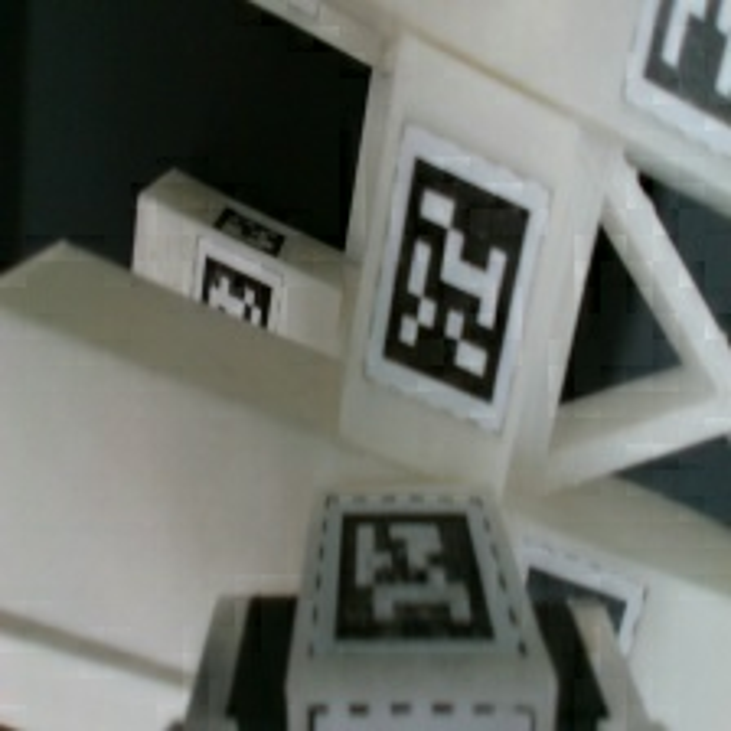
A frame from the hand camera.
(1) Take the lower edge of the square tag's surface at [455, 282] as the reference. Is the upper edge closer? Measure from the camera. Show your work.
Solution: Normal (right, down, forward): (0.02, 0.28, -0.96)
Result: yes
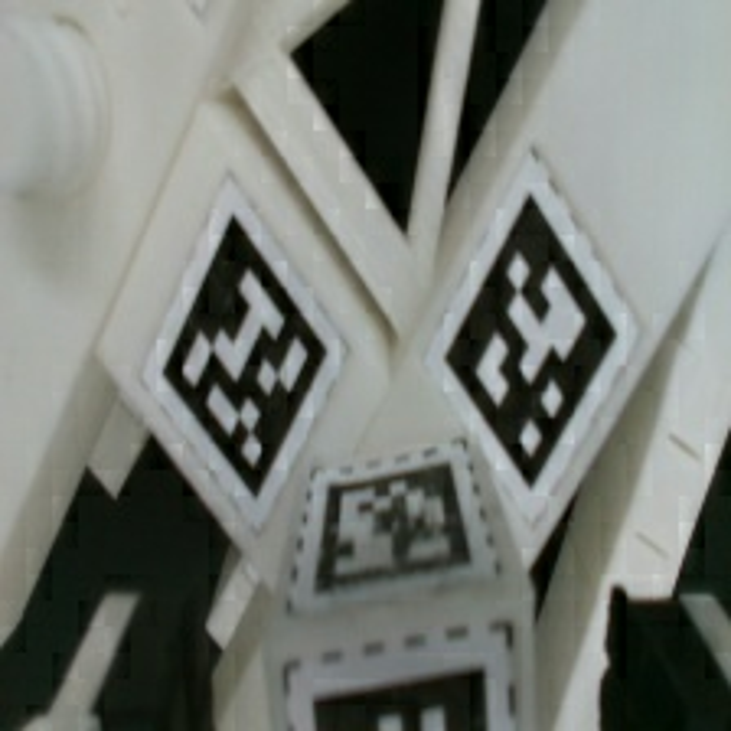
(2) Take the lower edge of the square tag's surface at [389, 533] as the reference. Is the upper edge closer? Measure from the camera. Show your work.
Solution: Normal (right, down, forward): (-0.12, -0.97, -0.23)
Result: no
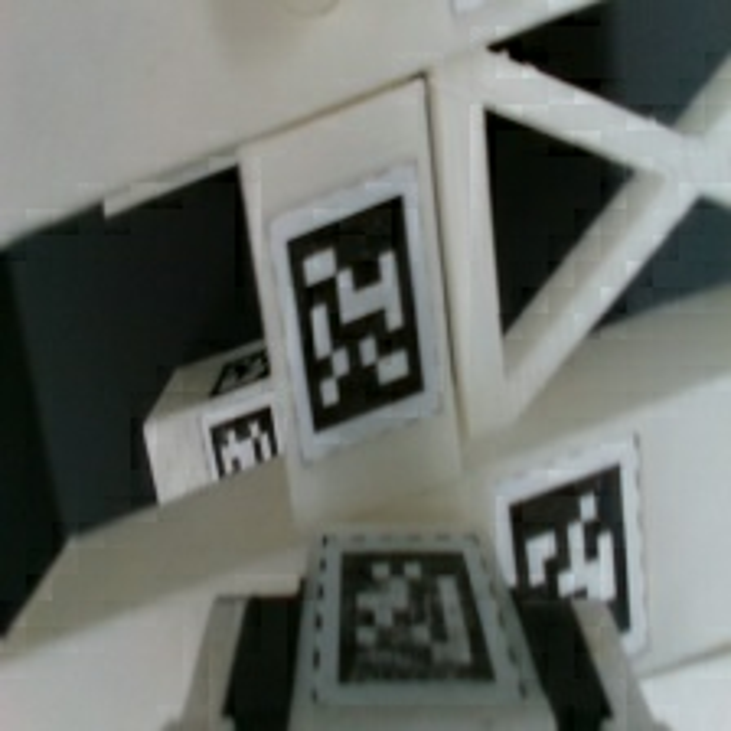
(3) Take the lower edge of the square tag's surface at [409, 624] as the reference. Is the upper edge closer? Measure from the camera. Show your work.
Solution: Normal (right, down, forward): (0.01, -0.96, -0.27)
Result: no
